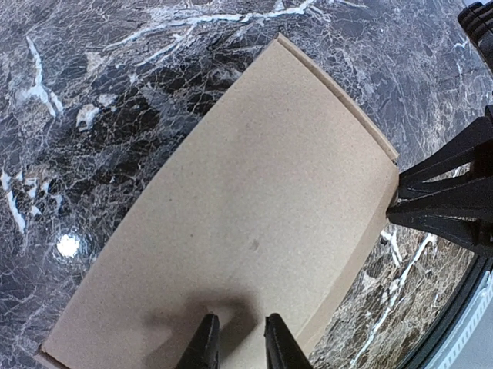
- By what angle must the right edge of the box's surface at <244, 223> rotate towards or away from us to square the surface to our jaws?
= Turn it 17 deg towards us.
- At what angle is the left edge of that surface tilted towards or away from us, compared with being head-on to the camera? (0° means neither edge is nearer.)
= 17 deg towards.
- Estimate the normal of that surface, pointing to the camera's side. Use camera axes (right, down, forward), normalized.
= [0.29, -0.02, -0.96]
